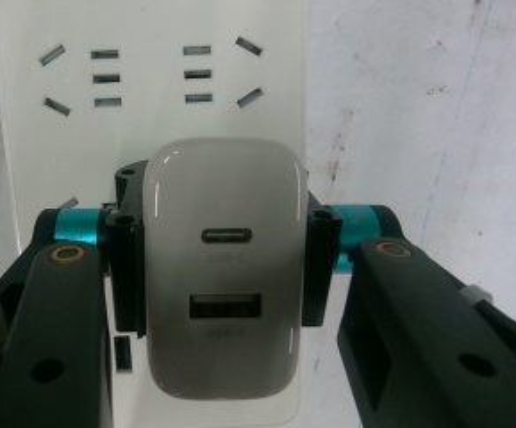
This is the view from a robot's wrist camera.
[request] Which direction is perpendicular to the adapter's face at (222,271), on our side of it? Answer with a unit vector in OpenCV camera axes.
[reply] [0.19, 0.16, -0.97]
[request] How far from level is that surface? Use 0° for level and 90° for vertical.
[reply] 1 degree
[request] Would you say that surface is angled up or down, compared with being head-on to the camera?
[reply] Down
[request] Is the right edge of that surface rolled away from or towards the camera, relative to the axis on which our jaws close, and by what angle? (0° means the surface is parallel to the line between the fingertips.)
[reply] 1 degree towards
